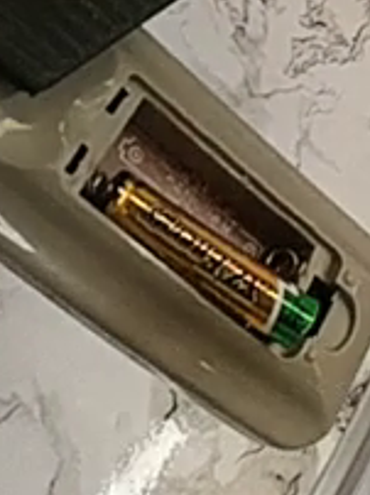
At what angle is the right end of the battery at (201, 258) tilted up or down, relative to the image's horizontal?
down by 36°

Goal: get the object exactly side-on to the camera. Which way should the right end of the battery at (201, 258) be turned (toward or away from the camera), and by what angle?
turn it toward the camera by 23°

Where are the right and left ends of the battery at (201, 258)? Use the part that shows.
(309, 335) and (94, 178)

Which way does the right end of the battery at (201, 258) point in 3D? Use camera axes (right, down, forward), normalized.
[0.75, 0.56, 0.36]

